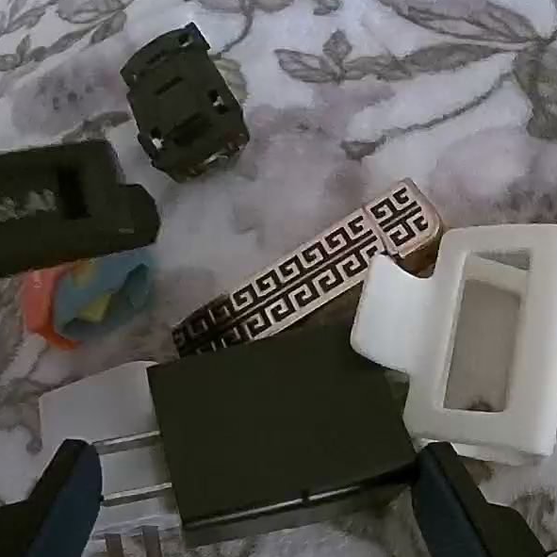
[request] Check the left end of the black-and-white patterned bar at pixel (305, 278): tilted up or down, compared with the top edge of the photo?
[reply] Down
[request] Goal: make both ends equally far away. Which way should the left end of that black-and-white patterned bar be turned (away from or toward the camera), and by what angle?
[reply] Turn it 5° toward the camera
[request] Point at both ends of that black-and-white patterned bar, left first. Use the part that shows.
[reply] (178, 354) and (431, 202)
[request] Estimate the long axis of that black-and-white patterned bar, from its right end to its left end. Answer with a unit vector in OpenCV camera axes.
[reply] [-0.85, 0.51, 0.11]
